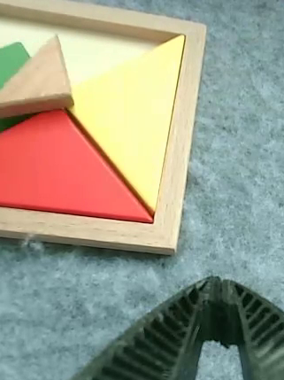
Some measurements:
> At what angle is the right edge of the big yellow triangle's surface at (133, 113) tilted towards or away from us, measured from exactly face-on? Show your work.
Normal (right, down, forward): x=-0.06, y=-0.43, z=-0.90
Result: 4 degrees towards.
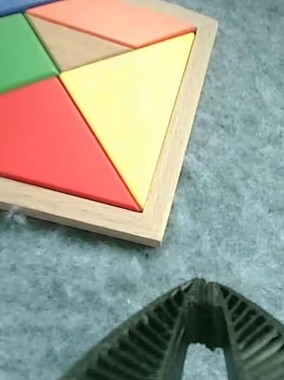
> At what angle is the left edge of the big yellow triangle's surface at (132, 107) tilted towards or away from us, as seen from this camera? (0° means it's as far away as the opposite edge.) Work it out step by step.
Normal (right, down, forward): x=0.07, y=-0.40, z=-0.91
Result: 5 degrees towards.
